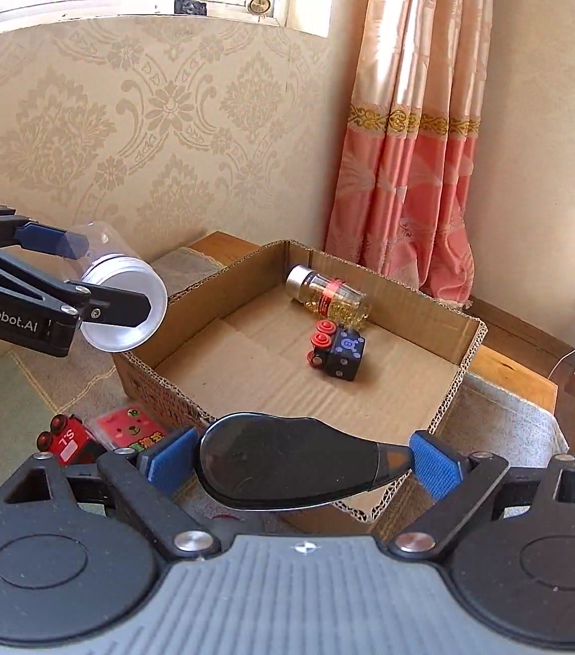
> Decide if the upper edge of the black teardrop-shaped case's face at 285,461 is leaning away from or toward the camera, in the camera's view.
Away
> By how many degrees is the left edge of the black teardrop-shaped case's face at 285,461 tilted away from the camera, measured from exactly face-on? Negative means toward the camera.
-7
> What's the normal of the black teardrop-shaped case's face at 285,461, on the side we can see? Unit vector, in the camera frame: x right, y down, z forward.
[0.13, -0.52, -0.84]
